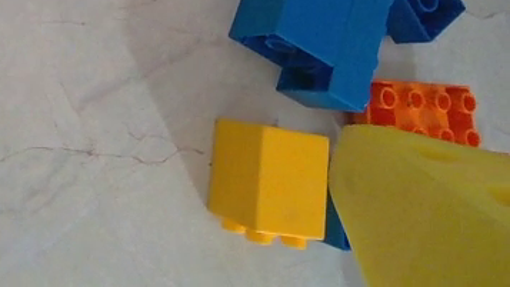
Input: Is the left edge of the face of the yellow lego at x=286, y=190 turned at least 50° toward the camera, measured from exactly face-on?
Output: No
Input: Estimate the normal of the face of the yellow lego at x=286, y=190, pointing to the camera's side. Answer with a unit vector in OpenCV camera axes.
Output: x=0.57, y=0.08, z=-0.82
